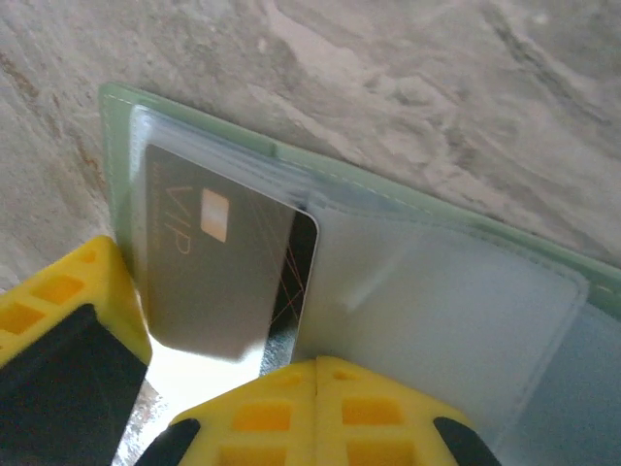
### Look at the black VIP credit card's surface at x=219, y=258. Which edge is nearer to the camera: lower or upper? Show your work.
Normal (right, down, forward): (-0.49, 0.28, -0.83)
Result: Upper

